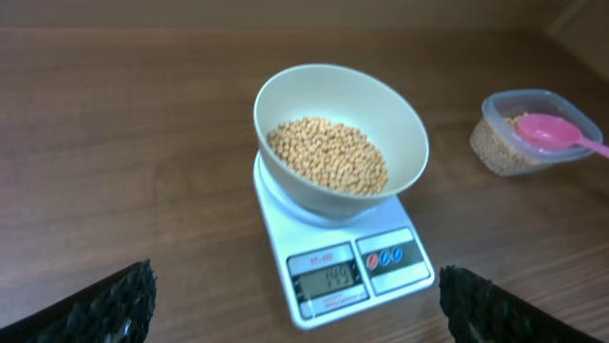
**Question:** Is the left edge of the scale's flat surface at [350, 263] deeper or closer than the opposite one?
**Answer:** Closer.

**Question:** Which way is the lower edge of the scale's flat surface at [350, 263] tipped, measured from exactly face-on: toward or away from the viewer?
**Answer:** Toward the viewer.

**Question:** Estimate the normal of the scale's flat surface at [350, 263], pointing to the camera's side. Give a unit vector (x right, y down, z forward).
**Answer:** (0.23, -0.48, -0.84)

